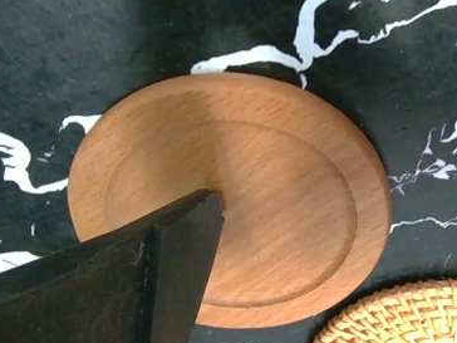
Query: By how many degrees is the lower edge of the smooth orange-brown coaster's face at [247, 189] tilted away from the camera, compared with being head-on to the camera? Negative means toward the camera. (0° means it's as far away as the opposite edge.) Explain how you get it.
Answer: Normal (right, down, forward): x=-0.16, y=0.57, z=-0.80
Result: 37
